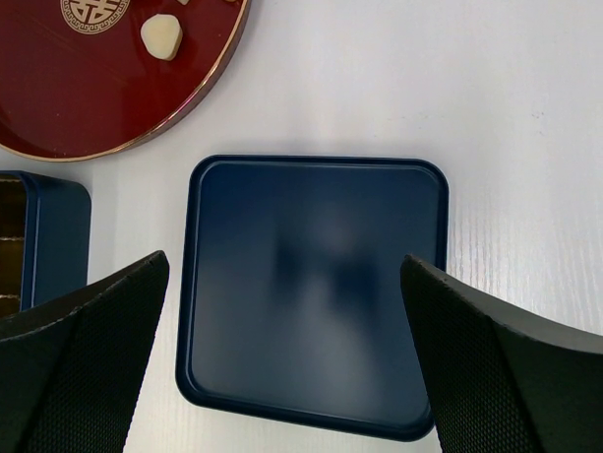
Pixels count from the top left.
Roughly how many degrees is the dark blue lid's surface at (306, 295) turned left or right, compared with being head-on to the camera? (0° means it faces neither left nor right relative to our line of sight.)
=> Left by 9 degrees
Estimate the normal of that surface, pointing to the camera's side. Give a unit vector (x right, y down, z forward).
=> [-0.17, -0.04, -0.98]
